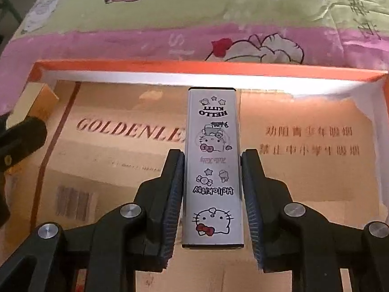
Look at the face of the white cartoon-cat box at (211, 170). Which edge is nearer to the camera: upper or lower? Lower.
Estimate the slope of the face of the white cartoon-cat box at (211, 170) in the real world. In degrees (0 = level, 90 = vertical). 8°.
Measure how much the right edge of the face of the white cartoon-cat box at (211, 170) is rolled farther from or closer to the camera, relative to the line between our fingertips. 2° farther.
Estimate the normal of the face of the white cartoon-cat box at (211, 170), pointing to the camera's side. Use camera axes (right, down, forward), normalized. [-0.03, -0.42, -0.91]
